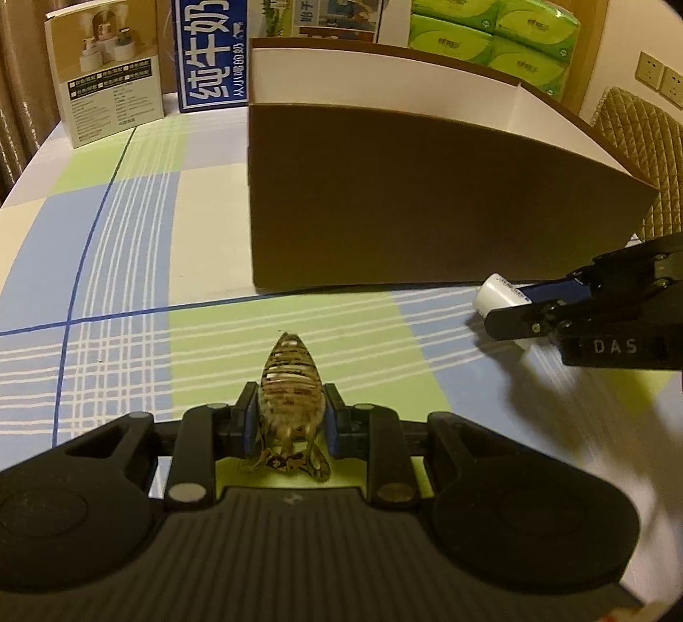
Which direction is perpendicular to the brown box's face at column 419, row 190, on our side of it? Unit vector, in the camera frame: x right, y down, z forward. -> [0.17, 0.79, -0.59]
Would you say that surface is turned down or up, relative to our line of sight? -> down
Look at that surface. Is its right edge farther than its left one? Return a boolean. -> true
